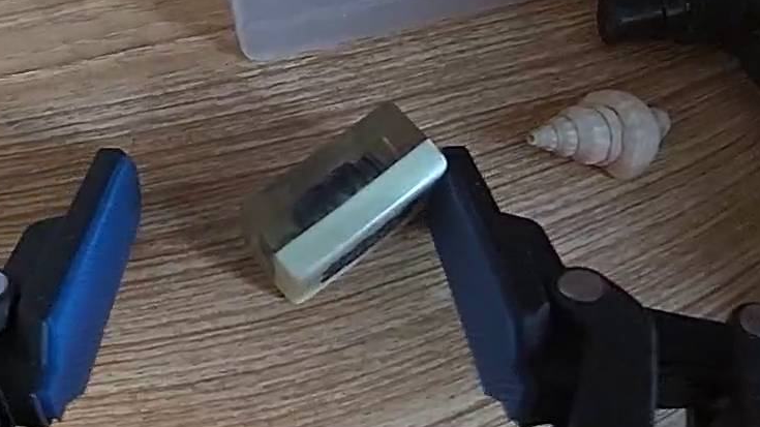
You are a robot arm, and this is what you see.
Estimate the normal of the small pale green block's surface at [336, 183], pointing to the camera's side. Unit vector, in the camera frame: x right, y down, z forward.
(-0.10, -0.50, -0.86)

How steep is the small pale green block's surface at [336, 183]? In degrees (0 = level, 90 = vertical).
17°

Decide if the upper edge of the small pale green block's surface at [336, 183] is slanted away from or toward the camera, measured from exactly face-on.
Away from the camera

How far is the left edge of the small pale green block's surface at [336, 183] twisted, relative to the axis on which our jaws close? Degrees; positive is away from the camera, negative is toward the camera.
13

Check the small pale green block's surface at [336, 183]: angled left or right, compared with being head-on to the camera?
Left

